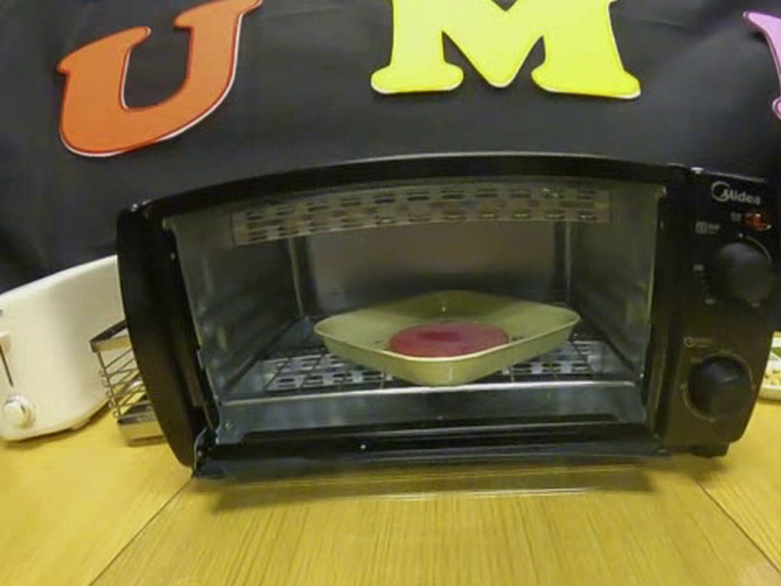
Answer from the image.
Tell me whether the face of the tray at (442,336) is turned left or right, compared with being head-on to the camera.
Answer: Left.
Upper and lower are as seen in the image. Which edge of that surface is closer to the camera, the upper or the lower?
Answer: The lower edge.
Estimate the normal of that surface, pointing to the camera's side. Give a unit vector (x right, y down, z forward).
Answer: [-0.12, -0.95, -0.30]
